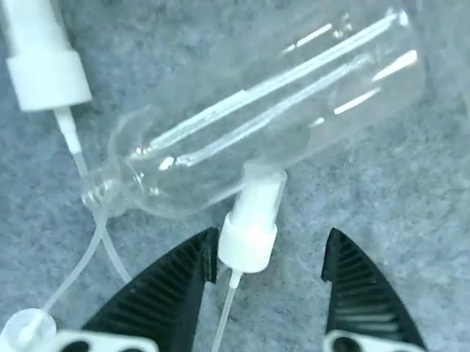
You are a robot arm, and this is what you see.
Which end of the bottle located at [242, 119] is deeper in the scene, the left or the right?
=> left
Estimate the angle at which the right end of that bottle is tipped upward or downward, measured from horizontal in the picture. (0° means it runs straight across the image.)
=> up by 27 deg
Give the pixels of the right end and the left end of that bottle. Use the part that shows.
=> [414, 32] and [82, 199]
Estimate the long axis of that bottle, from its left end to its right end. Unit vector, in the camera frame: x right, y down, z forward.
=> x=0.88, y=-0.41, z=-0.23
